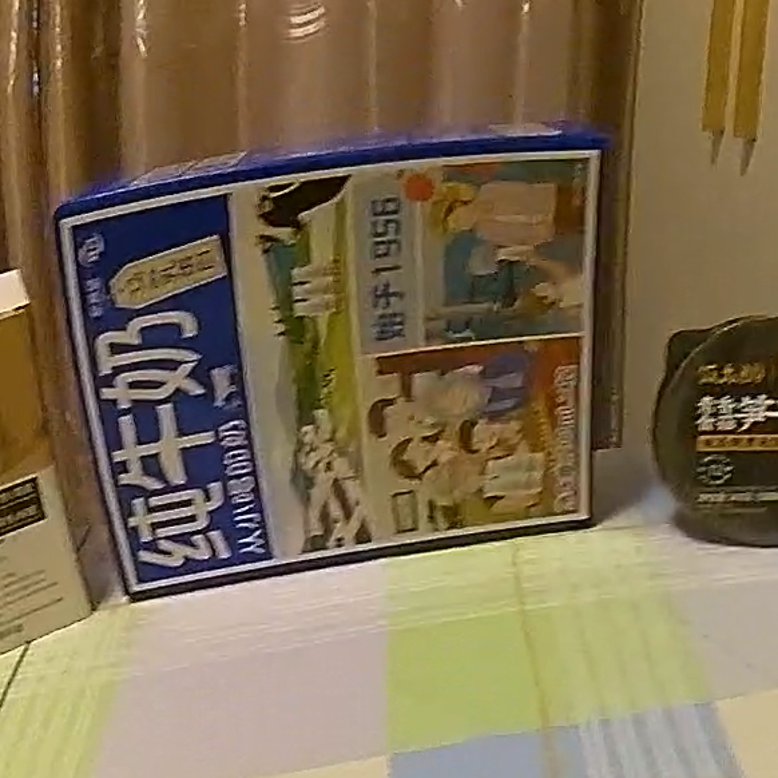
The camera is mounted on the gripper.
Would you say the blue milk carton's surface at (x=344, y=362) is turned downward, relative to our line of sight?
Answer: yep
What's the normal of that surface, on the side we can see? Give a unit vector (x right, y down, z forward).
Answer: [0.05, 0.33, -0.94]
